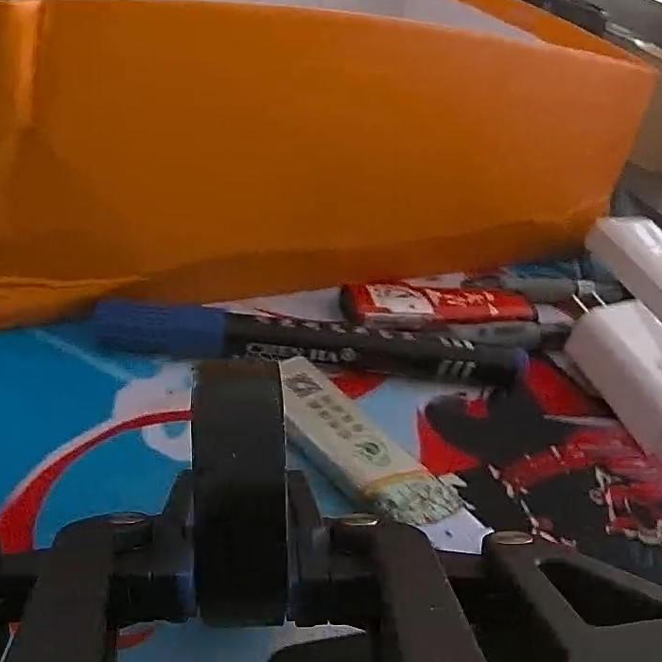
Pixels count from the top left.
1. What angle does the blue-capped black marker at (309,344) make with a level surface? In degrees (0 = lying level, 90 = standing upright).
0 degrees
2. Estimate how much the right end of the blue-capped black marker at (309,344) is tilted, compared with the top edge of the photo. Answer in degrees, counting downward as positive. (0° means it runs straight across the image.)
6
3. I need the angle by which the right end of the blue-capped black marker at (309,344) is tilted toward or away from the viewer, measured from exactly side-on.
14 degrees away
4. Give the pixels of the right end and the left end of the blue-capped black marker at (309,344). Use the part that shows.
(524,365) and (94,321)
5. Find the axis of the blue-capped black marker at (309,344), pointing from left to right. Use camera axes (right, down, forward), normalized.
(0.96, 0.10, 0.25)
